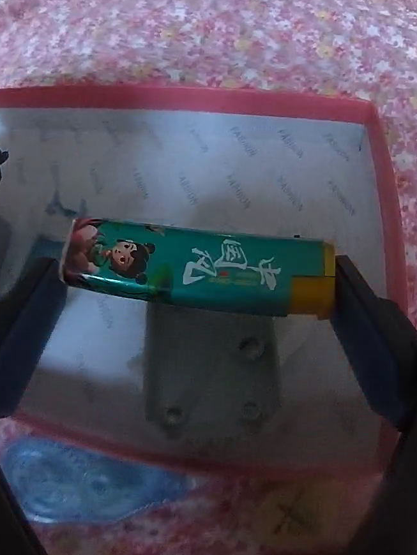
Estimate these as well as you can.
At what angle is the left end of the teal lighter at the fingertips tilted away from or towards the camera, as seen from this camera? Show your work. Ends: left 63,248; right 336,283
Axis, right to left (right, down, forward): x=-0.98, y=-0.13, z=0.15
Result: away by 11 deg
